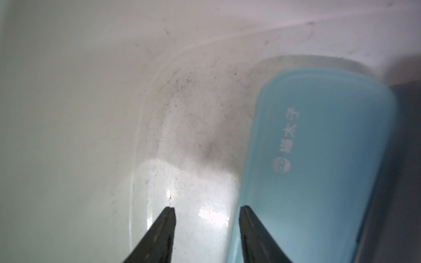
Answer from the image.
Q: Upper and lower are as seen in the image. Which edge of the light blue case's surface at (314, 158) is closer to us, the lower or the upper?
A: Upper.
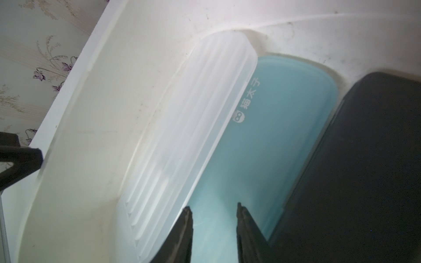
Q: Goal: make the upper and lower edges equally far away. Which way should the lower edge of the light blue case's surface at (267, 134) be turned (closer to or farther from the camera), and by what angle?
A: Turn it 9° farther from the camera.
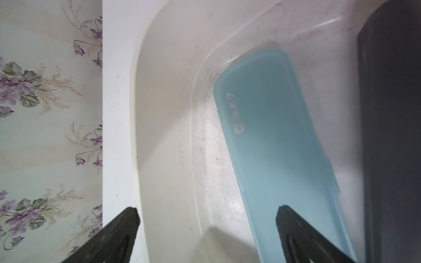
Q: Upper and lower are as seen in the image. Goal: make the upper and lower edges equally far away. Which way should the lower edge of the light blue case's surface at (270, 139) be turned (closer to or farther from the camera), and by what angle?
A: Turn it 12° closer to the camera.
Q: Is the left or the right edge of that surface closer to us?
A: Right.
